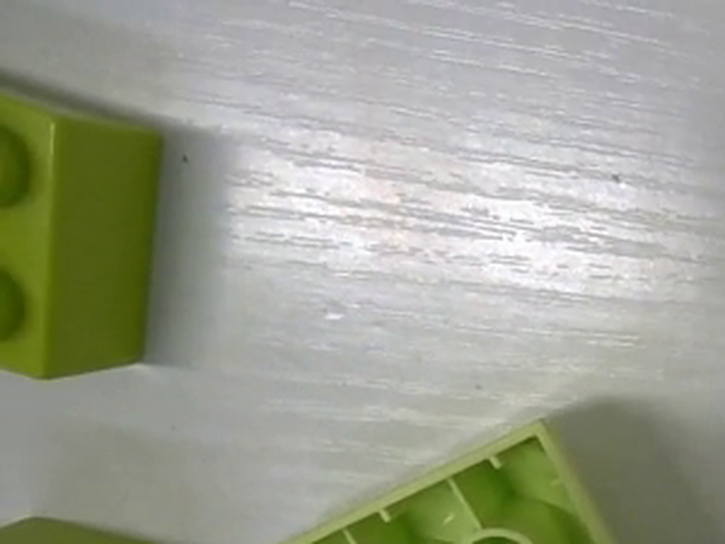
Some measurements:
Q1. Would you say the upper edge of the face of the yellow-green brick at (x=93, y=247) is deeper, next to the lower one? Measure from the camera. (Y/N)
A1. N

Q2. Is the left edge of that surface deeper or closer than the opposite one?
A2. closer

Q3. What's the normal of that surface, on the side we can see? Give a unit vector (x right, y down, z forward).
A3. x=0.88, y=0.23, z=-0.41

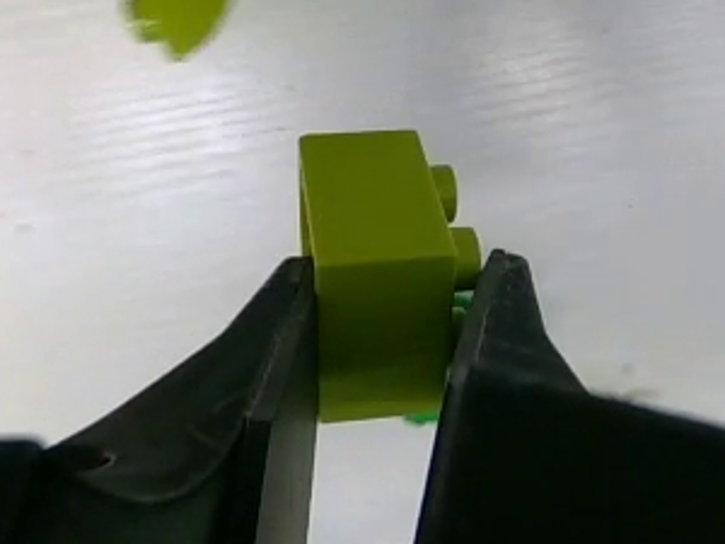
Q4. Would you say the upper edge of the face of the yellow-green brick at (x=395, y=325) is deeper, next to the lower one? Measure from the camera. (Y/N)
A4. N

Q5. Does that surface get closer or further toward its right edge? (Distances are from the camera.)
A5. further

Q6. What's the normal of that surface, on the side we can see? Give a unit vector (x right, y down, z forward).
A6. x=0.10, y=0.65, z=-0.75

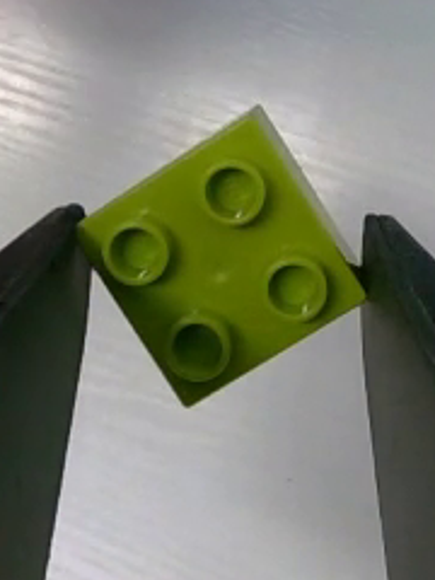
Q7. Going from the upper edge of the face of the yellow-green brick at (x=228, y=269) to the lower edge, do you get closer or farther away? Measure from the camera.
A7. farther away

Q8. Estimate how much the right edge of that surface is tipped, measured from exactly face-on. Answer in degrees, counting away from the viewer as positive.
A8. -3

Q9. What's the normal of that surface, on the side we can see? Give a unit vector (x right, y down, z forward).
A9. x=-0.07, y=0.17, z=-0.98

